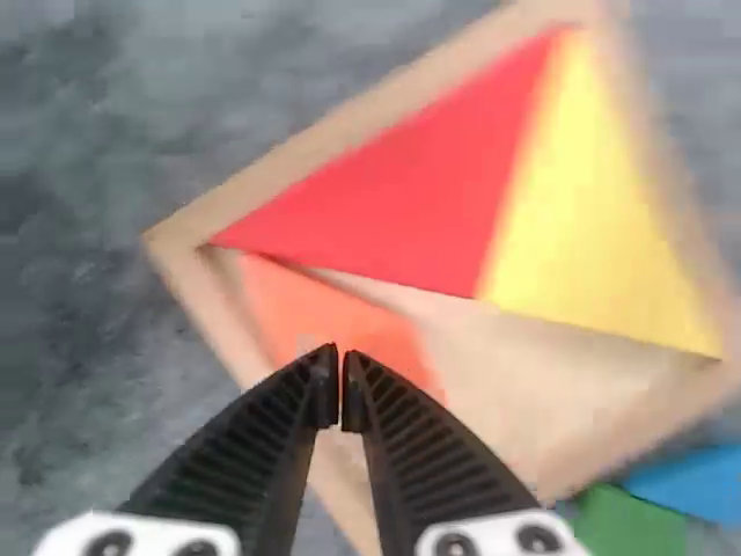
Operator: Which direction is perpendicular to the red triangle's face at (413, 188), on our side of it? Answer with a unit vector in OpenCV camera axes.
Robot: x=0.01, y=0.13, z=-0.99
